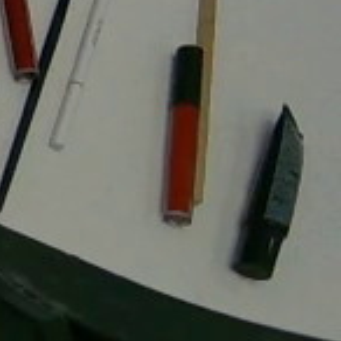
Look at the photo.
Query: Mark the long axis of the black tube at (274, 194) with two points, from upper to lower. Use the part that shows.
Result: (297, 108) and (251, 279)
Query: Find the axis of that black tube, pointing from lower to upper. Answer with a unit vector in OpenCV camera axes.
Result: [0.25, -0.82, 0.51]
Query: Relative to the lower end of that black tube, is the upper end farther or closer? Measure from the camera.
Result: Farther
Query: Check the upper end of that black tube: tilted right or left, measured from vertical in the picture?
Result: Right
